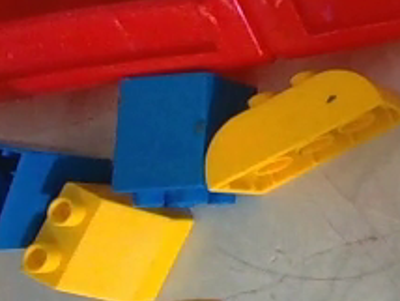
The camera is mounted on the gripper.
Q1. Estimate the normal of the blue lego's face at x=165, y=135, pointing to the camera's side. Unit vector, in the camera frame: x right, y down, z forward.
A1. x=-0.54, y=-0.10, z=-0.83

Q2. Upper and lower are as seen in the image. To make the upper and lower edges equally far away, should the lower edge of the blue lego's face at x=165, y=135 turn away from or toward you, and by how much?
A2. turn it away from me by 8 degrees

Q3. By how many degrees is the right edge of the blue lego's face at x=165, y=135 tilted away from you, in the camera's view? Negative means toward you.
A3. -35

